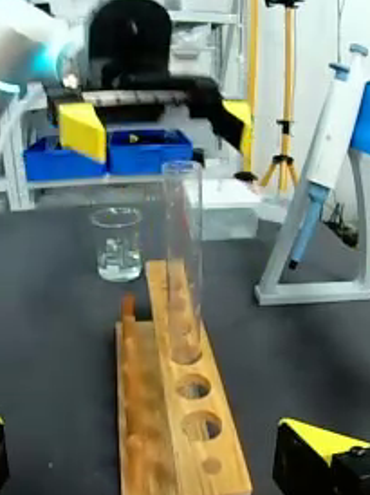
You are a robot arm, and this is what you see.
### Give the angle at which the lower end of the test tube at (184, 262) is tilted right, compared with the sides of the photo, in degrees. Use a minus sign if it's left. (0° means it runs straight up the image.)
1

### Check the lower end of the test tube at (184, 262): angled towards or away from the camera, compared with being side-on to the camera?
Away from the camera

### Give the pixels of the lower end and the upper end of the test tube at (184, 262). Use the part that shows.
(185, 364) and (180, 161)

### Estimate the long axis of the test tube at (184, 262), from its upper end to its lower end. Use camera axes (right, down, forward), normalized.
x=0.02, y=0.89, z=0.45

